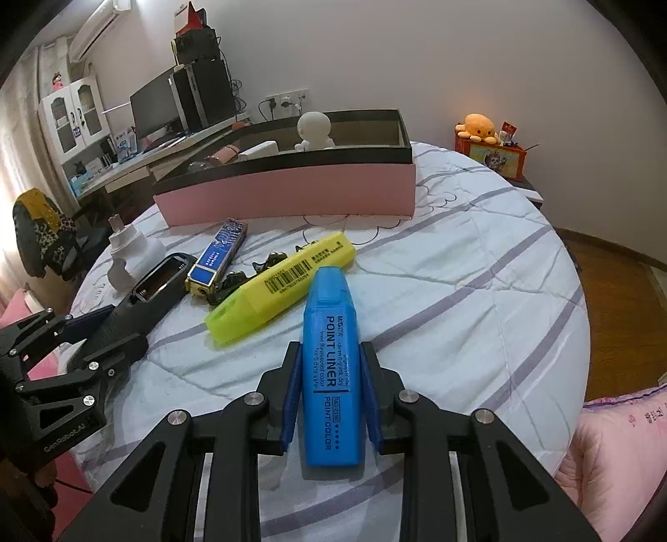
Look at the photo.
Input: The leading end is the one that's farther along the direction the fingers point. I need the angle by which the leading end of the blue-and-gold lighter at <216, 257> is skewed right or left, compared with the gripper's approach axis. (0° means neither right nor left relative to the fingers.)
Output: 8° right
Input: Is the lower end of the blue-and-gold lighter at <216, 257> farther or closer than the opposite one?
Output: closer
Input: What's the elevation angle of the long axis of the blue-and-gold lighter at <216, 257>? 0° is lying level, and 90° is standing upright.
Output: 0°
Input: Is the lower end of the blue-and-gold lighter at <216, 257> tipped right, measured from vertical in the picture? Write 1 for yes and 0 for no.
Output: 0
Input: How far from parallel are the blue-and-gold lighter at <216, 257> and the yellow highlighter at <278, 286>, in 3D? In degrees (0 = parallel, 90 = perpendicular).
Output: 43°
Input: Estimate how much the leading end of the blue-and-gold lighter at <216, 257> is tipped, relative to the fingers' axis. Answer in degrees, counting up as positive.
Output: 31
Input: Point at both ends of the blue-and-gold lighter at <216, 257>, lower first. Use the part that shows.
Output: <194, 295> and <240, 220>
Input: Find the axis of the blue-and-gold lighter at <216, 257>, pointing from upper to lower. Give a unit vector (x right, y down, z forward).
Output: (-0.10, 0.68, -0.73)
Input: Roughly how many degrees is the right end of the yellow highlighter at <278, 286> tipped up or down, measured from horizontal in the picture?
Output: 39° up
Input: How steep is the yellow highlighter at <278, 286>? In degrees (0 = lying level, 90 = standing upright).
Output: 6°
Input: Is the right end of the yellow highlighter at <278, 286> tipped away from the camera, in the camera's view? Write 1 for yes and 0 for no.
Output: 1
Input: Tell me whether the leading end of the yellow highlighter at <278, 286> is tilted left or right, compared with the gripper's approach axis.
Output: right
